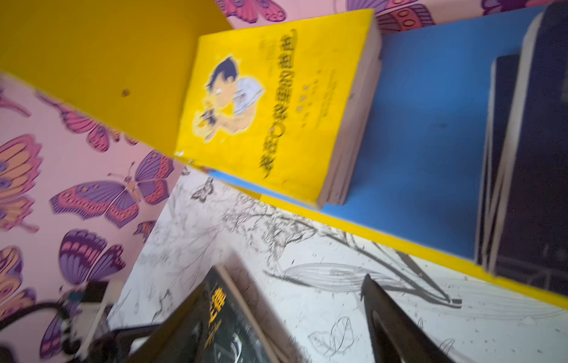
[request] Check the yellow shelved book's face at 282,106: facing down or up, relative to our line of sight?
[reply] up
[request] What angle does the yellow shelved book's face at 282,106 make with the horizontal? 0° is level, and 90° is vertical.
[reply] 14°
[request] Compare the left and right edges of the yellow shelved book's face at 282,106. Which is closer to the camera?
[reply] right
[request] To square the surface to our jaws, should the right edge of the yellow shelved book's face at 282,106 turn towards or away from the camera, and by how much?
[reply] turn it away from the camera by 32°
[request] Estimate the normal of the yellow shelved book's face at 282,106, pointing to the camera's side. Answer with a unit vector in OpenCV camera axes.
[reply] [-0.53, -0.12, -0.84]
